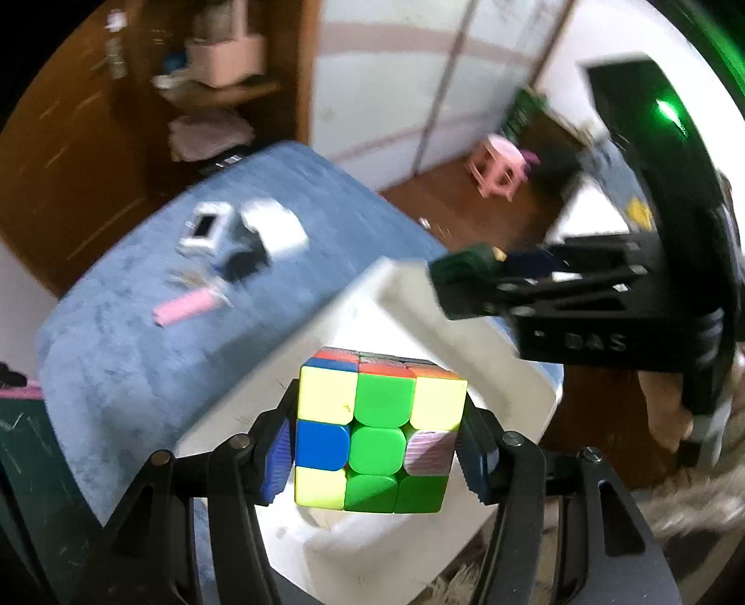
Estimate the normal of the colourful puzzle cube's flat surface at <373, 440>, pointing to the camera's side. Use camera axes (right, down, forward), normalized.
x=0.06, y=-0.07, z=-1.00

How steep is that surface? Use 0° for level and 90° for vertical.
24°.

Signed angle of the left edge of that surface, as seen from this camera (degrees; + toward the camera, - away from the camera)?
4

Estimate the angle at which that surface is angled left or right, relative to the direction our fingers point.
3° right.

